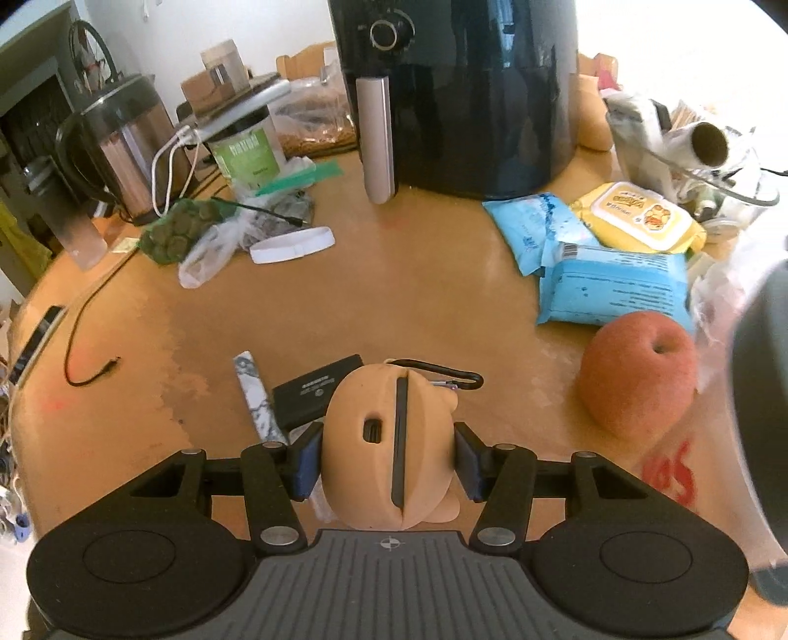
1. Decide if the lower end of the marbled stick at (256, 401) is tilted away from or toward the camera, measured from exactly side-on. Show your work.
Ends: lower (274, 448); upper (240, 353)
Axis, upper to lower (right, down, forward): x=0.49, y=0.60, z=-0.63
Result: toward
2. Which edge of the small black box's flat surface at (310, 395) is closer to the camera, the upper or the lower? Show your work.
Normal (right, down, forward): x=-0.16, y=-0.61, z=-0.78
Result: lower
